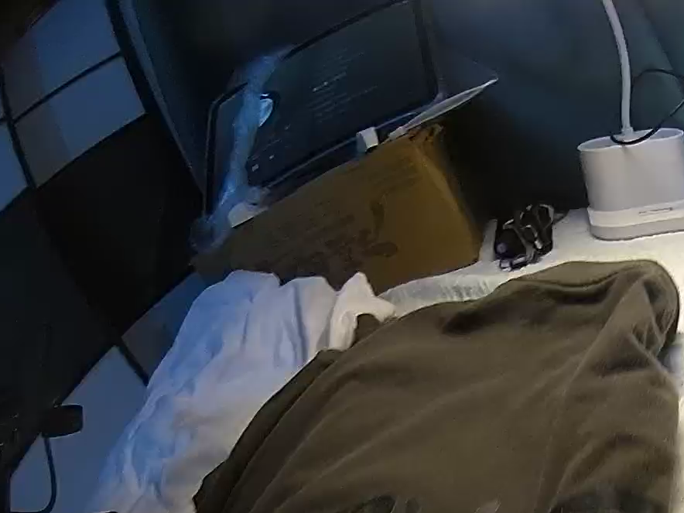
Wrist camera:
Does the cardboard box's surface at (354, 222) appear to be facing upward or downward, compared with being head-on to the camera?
Downward.

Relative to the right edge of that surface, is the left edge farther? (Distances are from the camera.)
Yes.

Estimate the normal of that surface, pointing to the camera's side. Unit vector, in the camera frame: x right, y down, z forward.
(-0.29, 0.42, -0.86)

